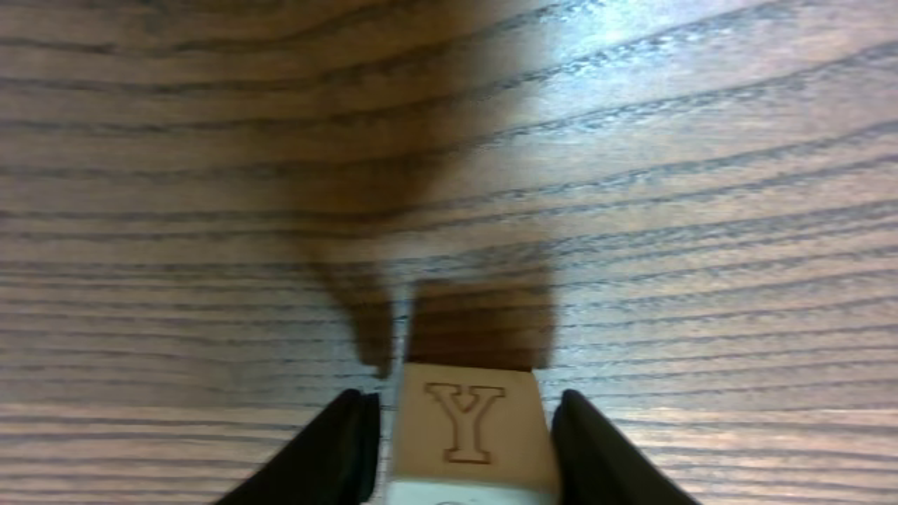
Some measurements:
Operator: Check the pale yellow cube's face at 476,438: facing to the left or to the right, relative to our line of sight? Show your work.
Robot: Normal (right, down, forward): [0.15, -0.91, -0.39]
Result: right
